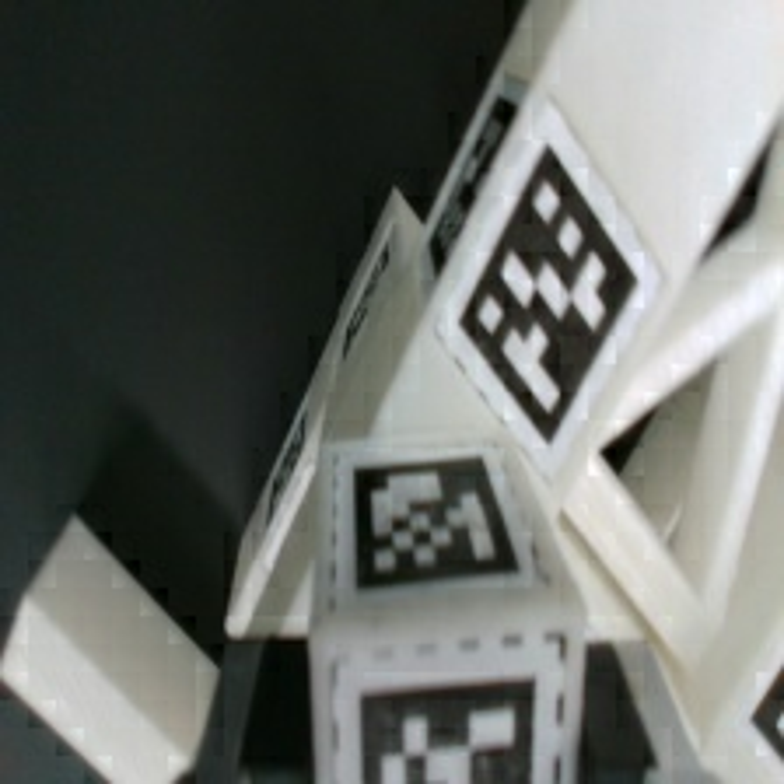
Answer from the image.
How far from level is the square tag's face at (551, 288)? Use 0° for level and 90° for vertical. 4 degrees.
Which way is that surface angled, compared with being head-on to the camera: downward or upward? Downward.
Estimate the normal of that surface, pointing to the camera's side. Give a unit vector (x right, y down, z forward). [0.02, 0.28, -0.96]
